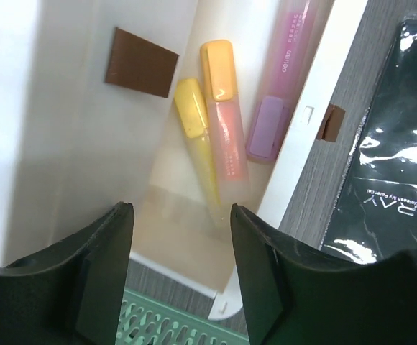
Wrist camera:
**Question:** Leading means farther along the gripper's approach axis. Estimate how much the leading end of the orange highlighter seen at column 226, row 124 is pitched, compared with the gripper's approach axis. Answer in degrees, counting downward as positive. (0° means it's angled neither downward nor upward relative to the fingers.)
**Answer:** -54

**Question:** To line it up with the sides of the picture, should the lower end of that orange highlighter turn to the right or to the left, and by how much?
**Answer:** Turn it 7° left

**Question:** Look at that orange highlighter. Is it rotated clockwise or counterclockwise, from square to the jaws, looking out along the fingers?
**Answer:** CCW

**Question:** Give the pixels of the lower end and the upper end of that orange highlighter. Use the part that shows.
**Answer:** column 235, row 202 and column 215, row 40

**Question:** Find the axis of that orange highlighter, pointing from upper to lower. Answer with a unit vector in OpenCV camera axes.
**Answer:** (0.14, 0.96, 0.25)

